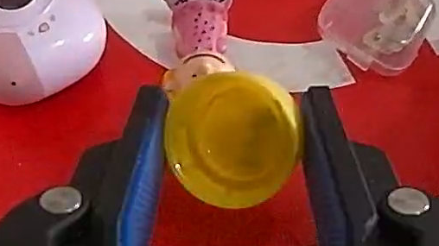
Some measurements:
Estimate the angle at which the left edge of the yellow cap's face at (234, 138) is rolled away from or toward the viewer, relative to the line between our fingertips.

8° away from the viewer.

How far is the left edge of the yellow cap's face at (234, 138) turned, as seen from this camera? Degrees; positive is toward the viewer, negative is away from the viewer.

-7

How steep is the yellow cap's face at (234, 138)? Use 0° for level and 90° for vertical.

42°.

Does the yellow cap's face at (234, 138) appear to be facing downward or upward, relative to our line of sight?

Downward.

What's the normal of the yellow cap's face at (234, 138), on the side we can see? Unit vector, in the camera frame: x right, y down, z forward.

(-0.14, 0.25, -0.96)

